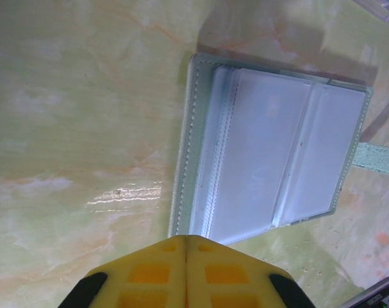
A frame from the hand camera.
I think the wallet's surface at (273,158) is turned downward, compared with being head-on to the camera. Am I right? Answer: yes
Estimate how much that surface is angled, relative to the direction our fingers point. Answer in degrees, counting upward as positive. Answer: 8
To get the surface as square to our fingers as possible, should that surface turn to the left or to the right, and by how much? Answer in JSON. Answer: {"turn": "left", "degrees": 32}
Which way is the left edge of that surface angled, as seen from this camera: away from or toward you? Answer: toward
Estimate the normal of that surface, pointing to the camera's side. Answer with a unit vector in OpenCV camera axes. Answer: [0.54, 0.31, -0.78]
